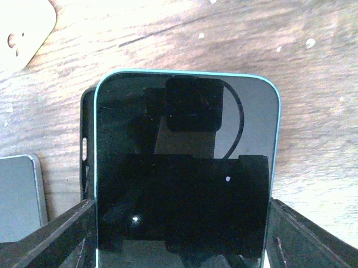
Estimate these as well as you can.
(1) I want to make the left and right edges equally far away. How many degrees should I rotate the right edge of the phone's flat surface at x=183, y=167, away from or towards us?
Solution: turn it 1 degree towards us
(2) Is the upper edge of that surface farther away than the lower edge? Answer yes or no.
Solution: no
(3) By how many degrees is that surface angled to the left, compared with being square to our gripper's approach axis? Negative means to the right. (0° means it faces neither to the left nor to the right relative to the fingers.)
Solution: -1
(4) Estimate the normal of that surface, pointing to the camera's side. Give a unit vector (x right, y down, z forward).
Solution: [0.00, 0.08, -1.00]
